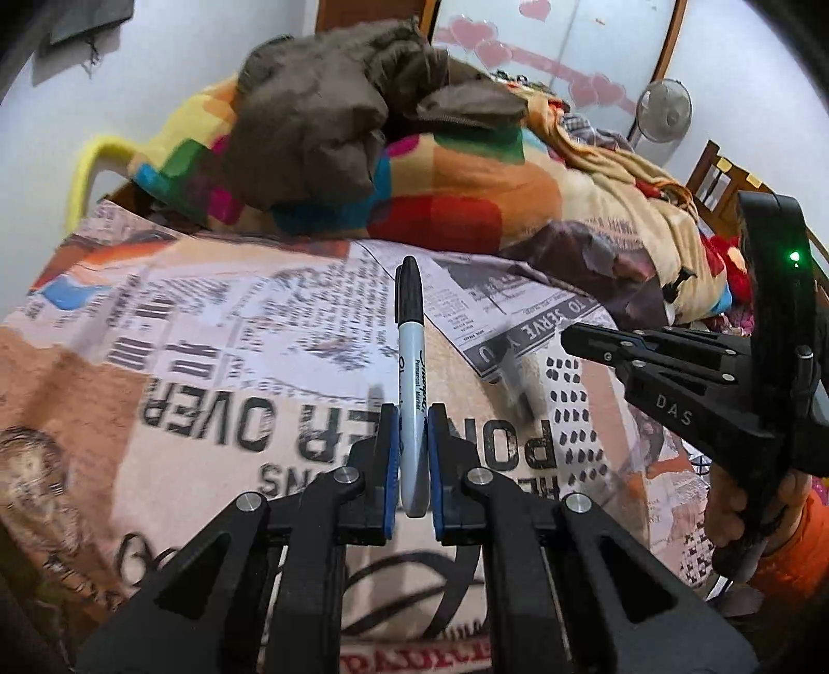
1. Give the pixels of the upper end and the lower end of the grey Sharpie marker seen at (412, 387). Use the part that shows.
(407, 256) and (416, 517)
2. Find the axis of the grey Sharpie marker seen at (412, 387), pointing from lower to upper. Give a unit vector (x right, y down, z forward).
(-0.03, -0.82, 0.56)
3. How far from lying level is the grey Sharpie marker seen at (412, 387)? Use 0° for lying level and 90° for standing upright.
2°
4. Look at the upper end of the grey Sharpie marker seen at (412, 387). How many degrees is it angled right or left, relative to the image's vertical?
2° left
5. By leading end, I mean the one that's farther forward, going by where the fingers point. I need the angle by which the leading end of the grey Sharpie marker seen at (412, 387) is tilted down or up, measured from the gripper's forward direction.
40° up
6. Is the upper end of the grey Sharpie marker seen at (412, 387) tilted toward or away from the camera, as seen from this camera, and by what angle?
30° away from the camera
